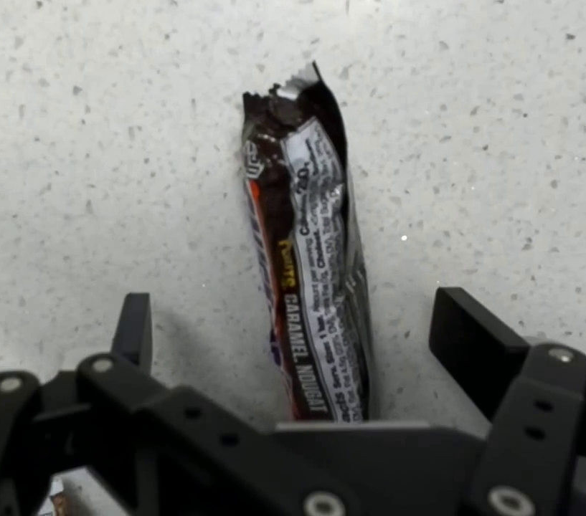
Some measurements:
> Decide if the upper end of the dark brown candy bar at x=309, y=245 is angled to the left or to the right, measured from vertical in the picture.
Left.
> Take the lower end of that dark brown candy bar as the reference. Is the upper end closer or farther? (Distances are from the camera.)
Closer.
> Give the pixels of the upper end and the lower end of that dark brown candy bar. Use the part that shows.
x=283, y=70 and x=336, y=422
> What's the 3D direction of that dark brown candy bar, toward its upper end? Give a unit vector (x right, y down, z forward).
(-0.15, -0.94, -0.31)
